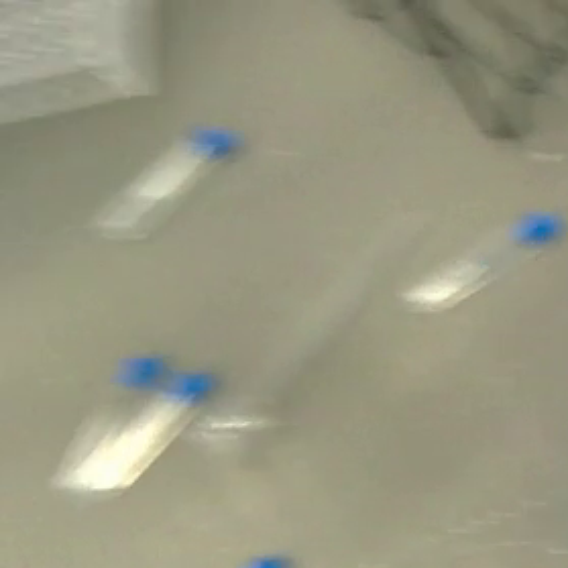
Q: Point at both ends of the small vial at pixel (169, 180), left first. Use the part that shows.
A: (108, 237) and (228, 125)
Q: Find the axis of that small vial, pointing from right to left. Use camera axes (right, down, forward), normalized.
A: [-0.70, 0.72, 0.04]
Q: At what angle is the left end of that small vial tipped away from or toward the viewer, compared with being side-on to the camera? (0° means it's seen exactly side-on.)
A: away by 2°
